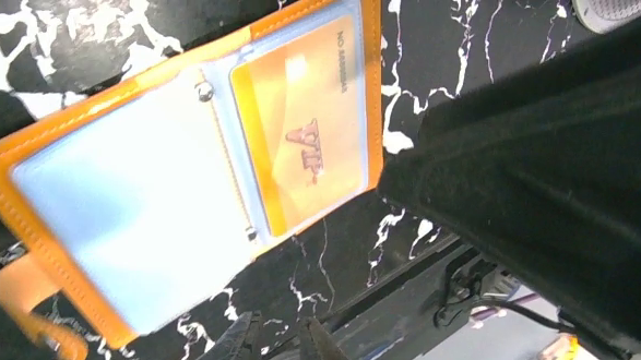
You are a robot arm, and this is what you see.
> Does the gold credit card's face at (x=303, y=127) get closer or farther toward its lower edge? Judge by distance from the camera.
farther
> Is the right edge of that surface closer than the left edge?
no
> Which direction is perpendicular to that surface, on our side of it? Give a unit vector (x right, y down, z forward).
[0.60, 0.46, -0.65]
